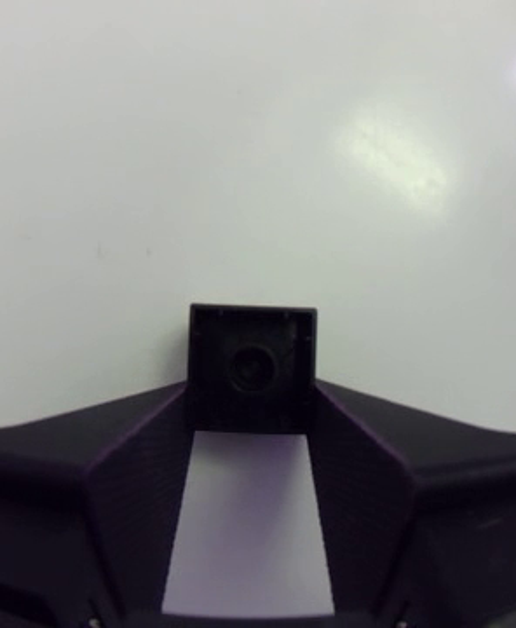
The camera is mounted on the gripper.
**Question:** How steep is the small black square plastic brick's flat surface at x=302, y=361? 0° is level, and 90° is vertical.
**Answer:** 5 deg.

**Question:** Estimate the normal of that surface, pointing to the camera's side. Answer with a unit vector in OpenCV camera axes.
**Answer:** (0.02, 0.02, -1.00)

